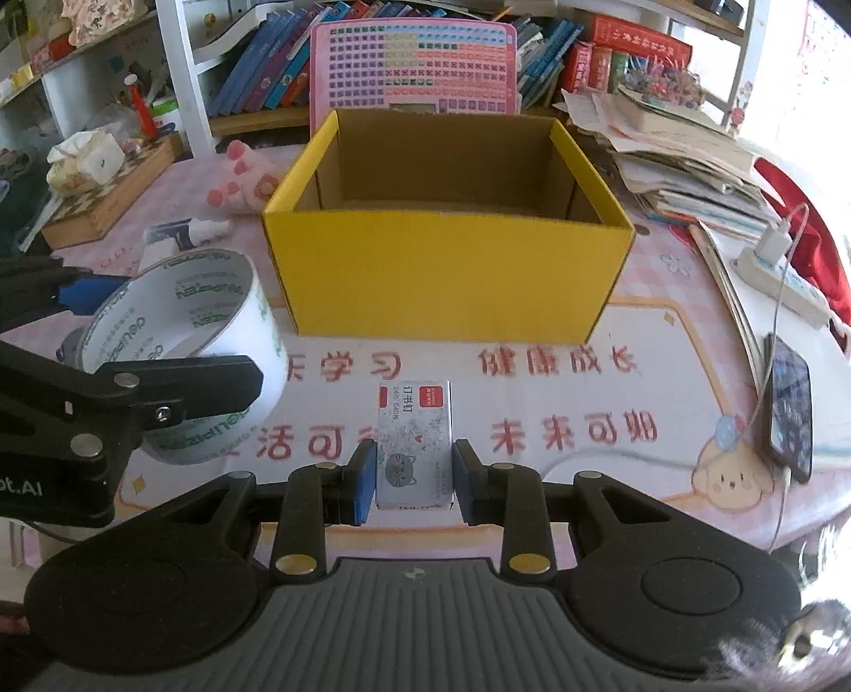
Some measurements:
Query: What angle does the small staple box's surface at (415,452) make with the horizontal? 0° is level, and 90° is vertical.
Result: 8 degrees
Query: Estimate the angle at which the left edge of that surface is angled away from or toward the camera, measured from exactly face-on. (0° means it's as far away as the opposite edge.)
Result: Toward by 1 degree
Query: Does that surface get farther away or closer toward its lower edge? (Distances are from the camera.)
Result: Closer
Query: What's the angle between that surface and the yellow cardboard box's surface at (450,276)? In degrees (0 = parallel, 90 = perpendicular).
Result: 83 degrees
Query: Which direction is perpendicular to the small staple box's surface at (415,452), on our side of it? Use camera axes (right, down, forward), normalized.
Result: [0.03, -0.51, -0.86]
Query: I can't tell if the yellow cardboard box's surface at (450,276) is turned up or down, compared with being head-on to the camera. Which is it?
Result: Down
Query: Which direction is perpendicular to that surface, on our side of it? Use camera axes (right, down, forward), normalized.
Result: [-0.02, 0.79, -0.61]
